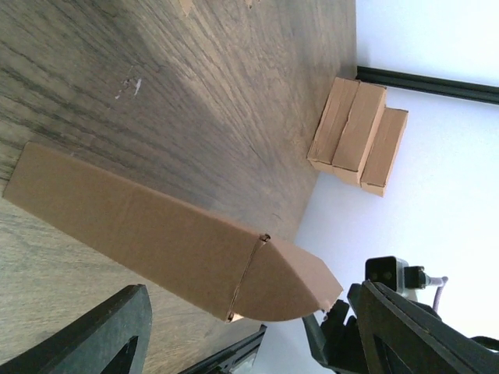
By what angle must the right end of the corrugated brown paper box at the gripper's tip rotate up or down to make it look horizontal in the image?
Turn it up by 24 degrees
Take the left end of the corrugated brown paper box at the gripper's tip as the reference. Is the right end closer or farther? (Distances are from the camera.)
Closer
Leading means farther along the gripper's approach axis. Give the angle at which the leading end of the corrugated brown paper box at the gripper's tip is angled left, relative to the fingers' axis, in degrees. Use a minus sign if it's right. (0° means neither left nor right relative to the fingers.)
64
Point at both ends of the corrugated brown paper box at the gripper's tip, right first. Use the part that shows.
[334, 312] and [9, 170]
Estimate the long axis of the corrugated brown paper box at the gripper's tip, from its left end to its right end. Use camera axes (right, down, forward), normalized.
x=0.89, y=0.28, z=-0.36
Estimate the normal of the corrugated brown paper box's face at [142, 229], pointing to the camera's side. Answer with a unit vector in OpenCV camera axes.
x=-0.32, y=-0.25, z=-0.91
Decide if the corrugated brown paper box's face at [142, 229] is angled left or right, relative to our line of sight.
Left
